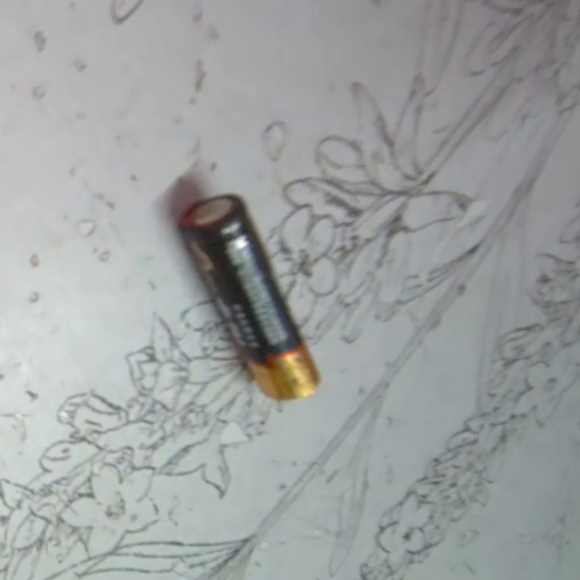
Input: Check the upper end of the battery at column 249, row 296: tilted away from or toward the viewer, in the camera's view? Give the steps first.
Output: Ends: upper column 205, row 198; lower column 295, row 400
Axis, lower to upper (right, down, forward): [-0.27, -0.76, -0.59]
Result: toward the viewer
